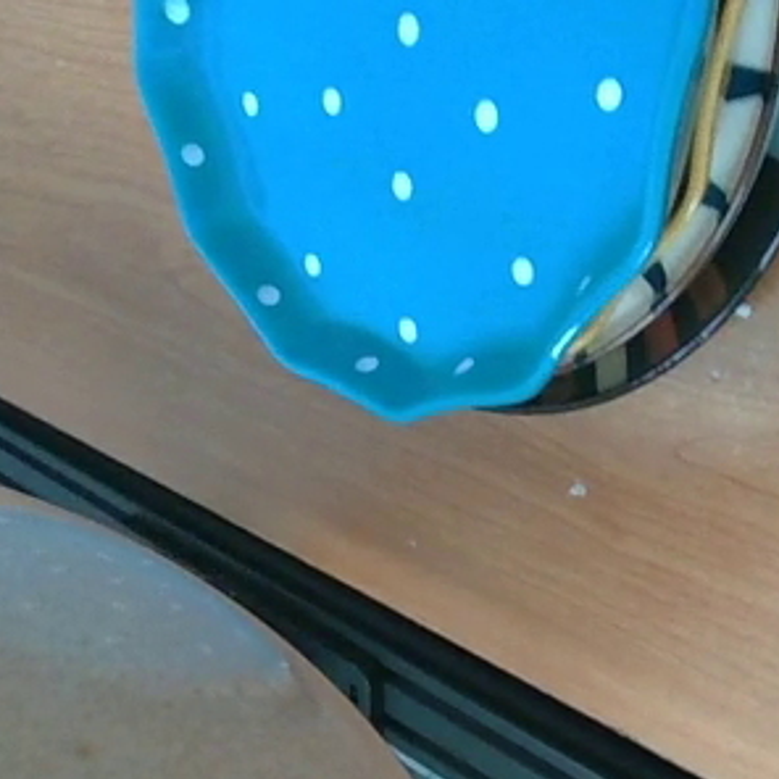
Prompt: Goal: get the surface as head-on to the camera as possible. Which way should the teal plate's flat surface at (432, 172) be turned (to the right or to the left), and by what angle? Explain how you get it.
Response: Normal (right, down, forward): x=-0.71, y=0.23, z=-0.66
Result: turn it to the right by 44 degrees

